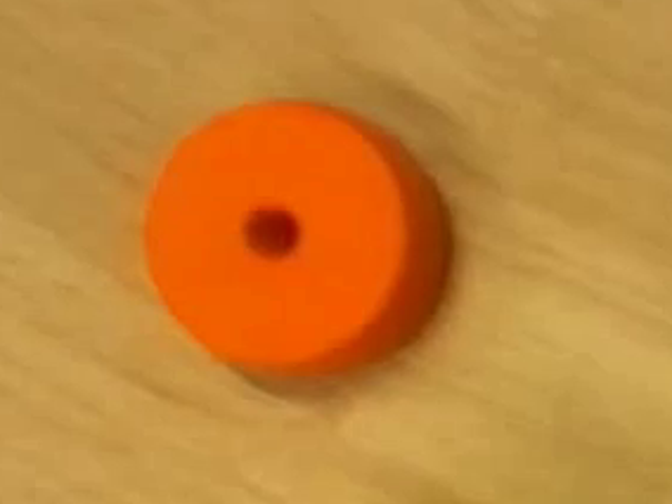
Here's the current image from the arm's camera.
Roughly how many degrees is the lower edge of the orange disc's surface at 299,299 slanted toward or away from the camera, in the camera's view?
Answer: Toward by 7°.
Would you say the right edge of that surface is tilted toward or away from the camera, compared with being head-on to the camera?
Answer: Toward.
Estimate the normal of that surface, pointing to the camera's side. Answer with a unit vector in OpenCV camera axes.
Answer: (-0.50, -0.14, -0.86)
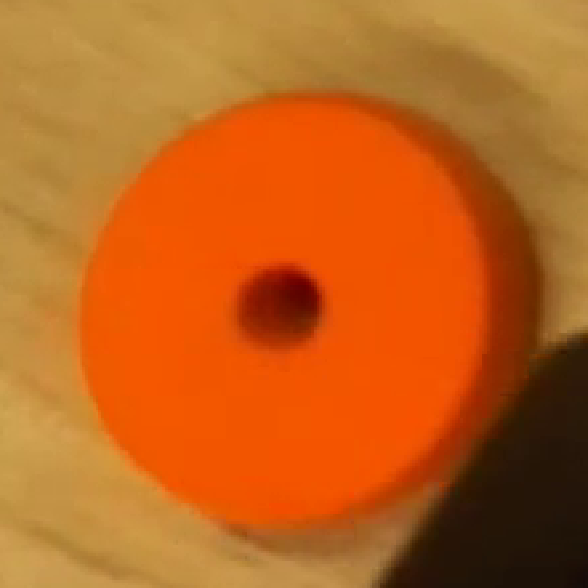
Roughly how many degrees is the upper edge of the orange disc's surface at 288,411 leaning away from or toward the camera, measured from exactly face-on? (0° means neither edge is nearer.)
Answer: Toward by 4°.
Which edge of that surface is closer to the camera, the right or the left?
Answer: Right.
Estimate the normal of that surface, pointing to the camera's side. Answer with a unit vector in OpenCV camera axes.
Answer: (-0.42, 0.01, -0.91)
